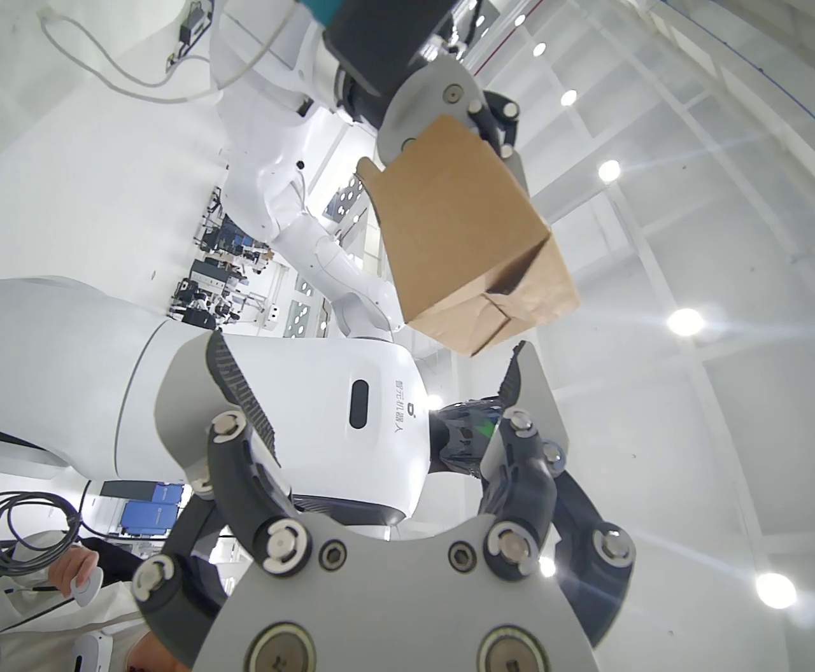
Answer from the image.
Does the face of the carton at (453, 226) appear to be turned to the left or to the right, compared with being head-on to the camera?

Left.

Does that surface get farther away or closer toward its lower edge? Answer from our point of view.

Closer.

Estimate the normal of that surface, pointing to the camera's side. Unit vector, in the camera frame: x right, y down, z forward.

(-0.54, -0.23, -0.81)

